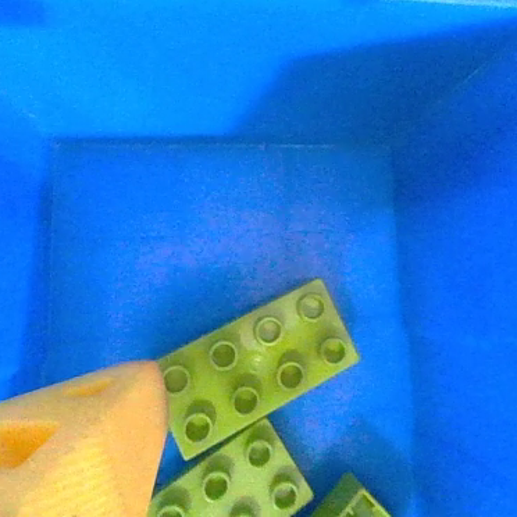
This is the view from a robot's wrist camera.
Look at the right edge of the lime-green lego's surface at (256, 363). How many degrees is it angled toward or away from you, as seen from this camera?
5 deg away
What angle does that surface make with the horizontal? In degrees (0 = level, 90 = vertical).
3 deg
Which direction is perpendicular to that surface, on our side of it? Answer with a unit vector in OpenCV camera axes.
x=0.08, y=-0.09, z=-0.99
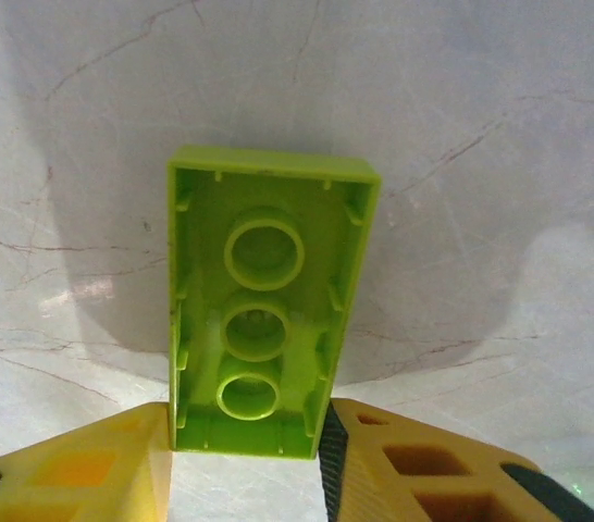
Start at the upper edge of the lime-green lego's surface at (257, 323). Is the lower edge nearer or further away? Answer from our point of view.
further away
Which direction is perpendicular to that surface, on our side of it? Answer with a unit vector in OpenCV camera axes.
x=0.07, y=0.44, z=-0.89
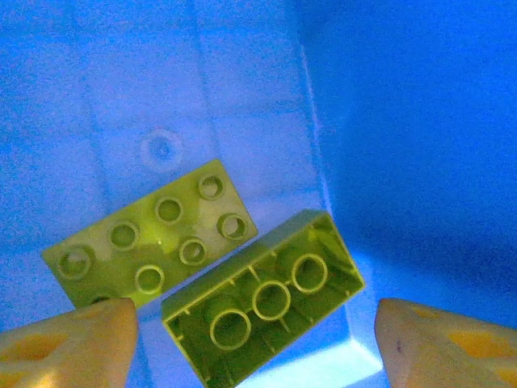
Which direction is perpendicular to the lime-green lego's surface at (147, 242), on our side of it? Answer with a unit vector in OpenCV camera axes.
x=0.36, y=-0.01, z=-0.93
